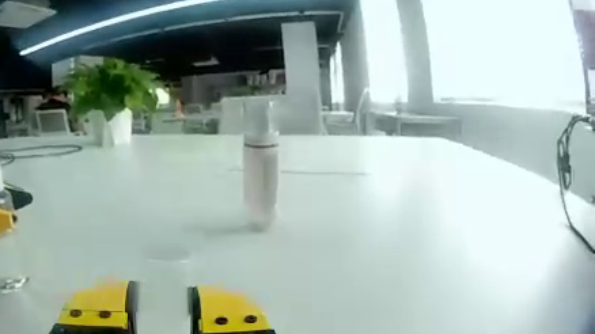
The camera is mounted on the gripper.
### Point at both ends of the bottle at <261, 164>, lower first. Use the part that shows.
<259, 228> and <259, 99>

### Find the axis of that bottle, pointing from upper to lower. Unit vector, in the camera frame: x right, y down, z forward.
[-0.02, 0.97, 0.24]

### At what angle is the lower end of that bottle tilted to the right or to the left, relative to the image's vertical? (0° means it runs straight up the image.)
0°.

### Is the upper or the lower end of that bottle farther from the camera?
The lower end.

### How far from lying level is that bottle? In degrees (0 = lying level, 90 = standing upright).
88°.

